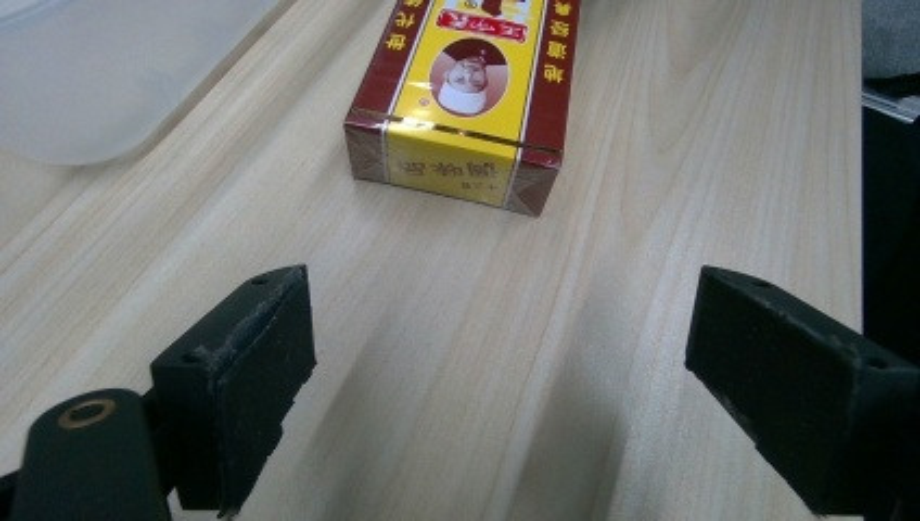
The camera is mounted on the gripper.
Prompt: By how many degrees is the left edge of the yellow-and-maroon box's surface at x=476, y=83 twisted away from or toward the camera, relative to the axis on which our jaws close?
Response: Toward the camera by 5 deg.

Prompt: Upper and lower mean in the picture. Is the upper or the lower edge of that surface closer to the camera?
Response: The lower edge.

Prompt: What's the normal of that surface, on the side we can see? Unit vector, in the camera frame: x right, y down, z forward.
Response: (0.08, -0.44, -0.90)

